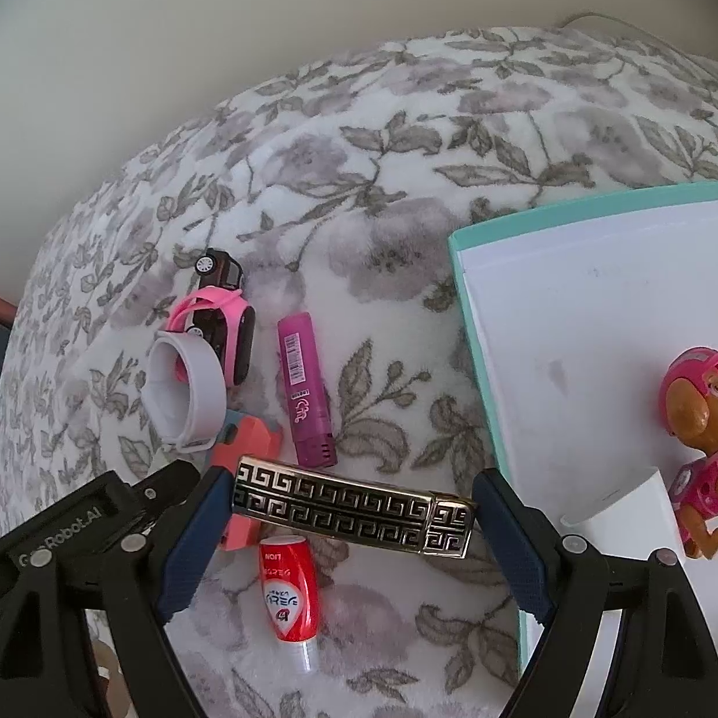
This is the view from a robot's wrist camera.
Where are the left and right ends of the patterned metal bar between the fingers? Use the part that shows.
234,480 and 471,532
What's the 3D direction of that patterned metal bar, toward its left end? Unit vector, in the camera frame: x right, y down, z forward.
[-0.98, -0.19, 0.09]
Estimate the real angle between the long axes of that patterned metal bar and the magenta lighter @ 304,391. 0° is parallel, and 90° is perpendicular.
65 deg.
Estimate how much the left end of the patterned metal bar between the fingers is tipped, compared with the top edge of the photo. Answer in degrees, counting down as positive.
-12
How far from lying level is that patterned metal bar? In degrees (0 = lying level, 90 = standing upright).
18 deg.
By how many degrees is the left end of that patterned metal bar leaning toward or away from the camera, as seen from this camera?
Away by 1 deg.
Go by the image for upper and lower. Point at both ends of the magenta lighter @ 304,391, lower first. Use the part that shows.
319,468 and 291,314
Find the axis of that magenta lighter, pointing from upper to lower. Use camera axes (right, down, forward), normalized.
[0.22, 0.91, -0.36]
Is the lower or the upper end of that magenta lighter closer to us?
Lower.
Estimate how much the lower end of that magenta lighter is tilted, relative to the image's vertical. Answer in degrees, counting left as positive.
-10
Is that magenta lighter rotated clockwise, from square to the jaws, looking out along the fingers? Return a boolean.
False
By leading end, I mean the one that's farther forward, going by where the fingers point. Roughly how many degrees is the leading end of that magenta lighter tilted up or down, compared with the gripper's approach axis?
Up by 55 deg.
